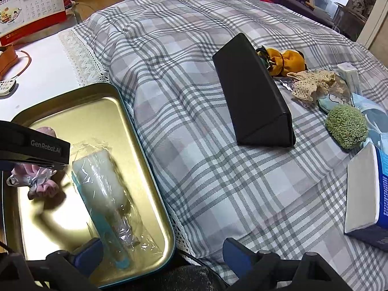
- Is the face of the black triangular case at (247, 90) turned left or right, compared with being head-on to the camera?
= left
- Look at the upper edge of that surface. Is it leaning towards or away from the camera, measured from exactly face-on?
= away
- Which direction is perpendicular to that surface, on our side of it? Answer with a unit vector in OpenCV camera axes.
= (-0.76, -0.30, -0.58)
